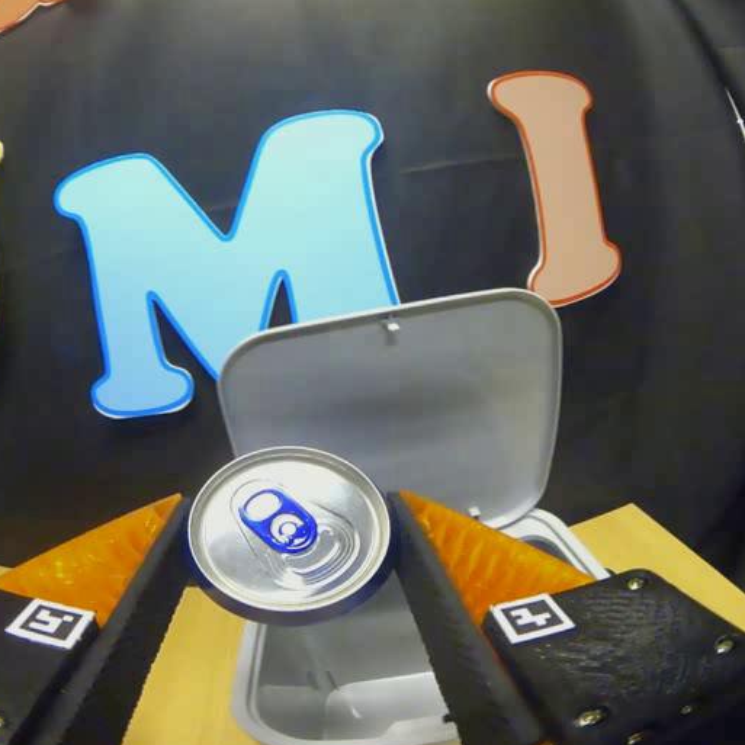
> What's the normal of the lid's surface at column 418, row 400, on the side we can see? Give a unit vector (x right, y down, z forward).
(0.11, 0.39, -0.92)
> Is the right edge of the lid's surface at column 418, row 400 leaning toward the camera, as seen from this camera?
No
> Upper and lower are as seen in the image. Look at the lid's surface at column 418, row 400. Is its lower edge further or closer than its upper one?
Further
